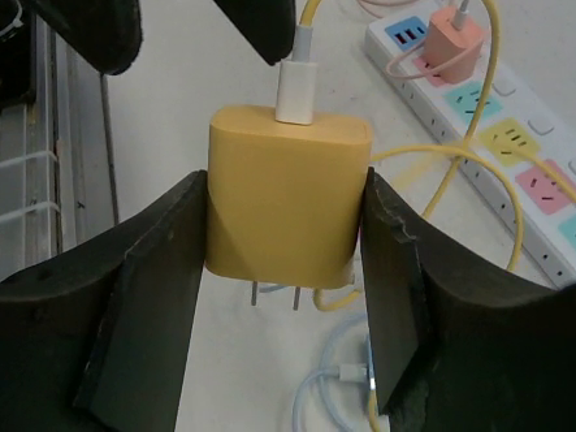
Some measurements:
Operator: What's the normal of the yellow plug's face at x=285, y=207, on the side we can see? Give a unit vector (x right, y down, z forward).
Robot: x=-0.05, y=0.43, z=-0.90
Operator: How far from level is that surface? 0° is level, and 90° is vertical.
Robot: 51°.
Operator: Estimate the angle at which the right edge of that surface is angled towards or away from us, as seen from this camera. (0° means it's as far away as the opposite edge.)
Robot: Towards us by 3°.
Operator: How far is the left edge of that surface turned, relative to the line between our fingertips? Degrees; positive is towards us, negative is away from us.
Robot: -1
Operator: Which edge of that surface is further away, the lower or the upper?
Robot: The lower edge.
